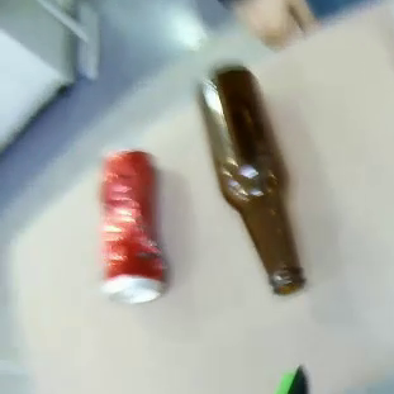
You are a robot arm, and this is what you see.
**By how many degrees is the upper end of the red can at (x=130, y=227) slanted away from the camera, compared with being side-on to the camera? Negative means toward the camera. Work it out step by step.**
Ends: upper (x=128, y=151); lower (x=136, y=303)
Axis, lower to upper (right, down, forward): (-0.09, -0.92, 0.39)
Result: 20

